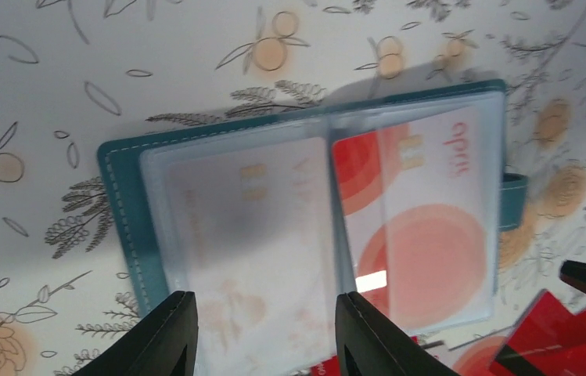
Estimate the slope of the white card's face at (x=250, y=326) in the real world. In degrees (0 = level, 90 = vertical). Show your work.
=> Normal (right, down, forward): (0.25, 0.15, -0.96)
Up: (0.35, 0.23, -0.91)
Result: 8°
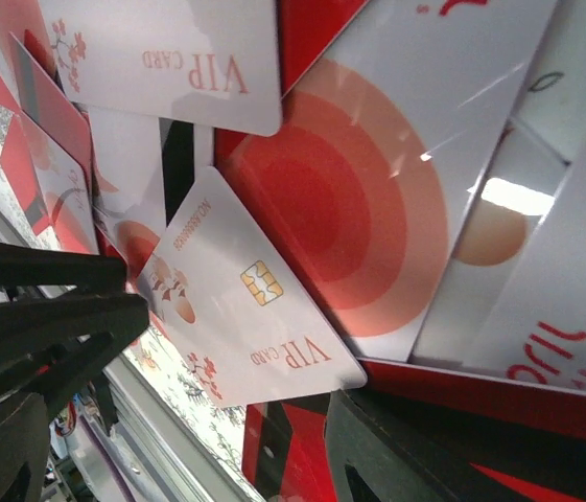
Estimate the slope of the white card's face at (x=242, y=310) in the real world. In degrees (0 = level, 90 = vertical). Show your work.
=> Normal (right, down, forward): (-0.66, 0.43, -0.62)
Up: (-0.66, 0.41, -0.62)
Result: 1°
